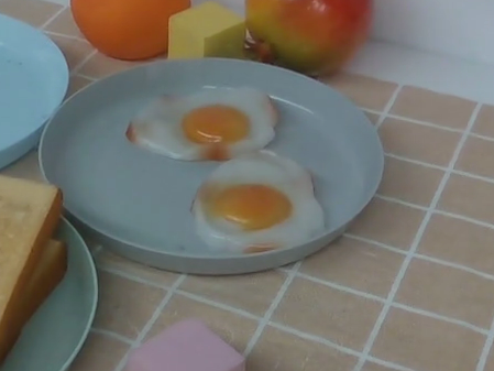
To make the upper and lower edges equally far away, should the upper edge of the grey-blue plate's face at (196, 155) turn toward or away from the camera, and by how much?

turn it toward the camera by 51 degrees

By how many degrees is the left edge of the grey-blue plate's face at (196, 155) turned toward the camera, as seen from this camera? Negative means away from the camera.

0

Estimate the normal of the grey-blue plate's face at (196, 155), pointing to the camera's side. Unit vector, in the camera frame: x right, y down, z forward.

(0.03, -0.76, -0.65)

